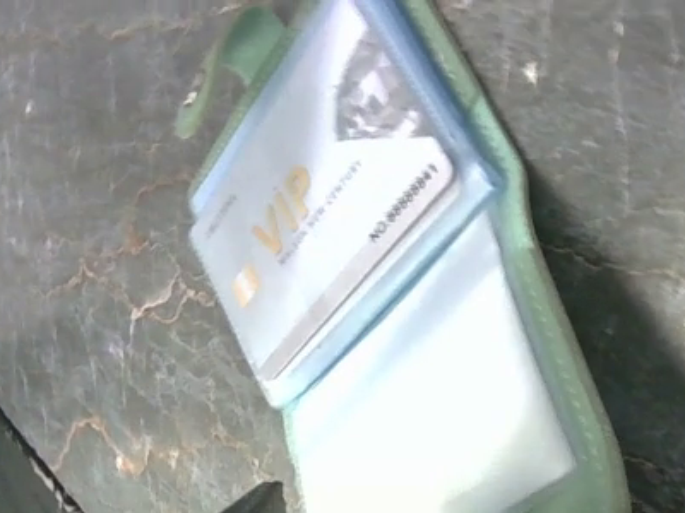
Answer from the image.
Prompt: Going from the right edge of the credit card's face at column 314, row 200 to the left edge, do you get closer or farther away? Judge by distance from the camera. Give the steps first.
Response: Normal (right, down, forward): x=-0.74, y=-0.01, z=-0.67
Result: Farther away

